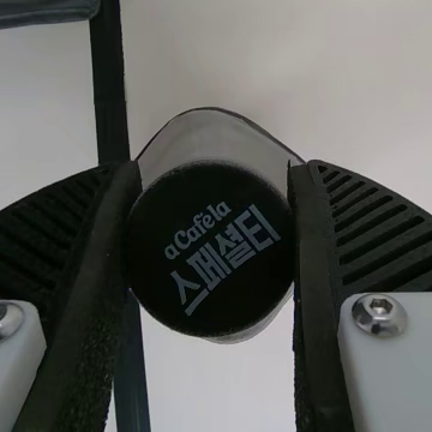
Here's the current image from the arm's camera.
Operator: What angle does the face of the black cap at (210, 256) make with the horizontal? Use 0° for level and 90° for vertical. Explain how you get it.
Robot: Normal (right, down, forward): (-0.09, 0.19, -0.98)
Up: (-0.01, 0.01, -1.00)
Result: 11°.
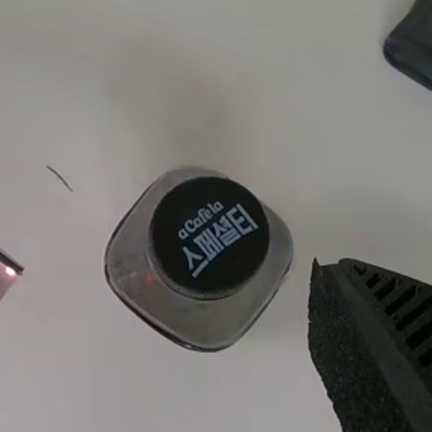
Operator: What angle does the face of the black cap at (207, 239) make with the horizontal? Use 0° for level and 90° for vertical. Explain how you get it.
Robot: Normal (right, down, forward): (0.09, -0.20, -0.98)
Up: (0.10, -0.21, -0.97)
Result: 1°.
